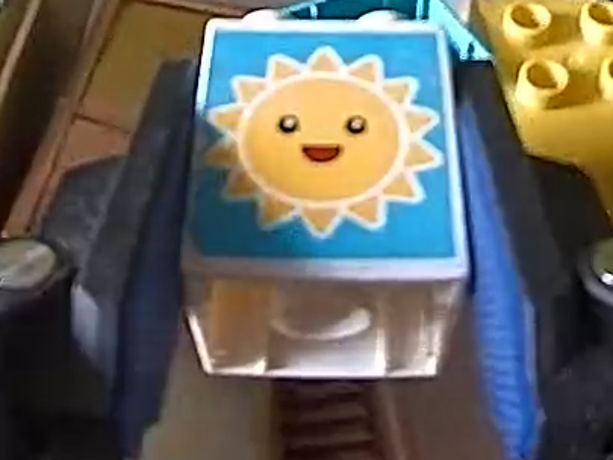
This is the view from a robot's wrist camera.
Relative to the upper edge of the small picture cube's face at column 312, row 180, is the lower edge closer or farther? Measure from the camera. Closer
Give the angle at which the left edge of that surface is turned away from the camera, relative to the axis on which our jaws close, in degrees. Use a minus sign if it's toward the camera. 2
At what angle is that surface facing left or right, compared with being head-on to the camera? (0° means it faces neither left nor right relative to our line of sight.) 1 degree left
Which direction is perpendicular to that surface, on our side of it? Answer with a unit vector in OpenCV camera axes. (-0.03, -0.33, -0.94)
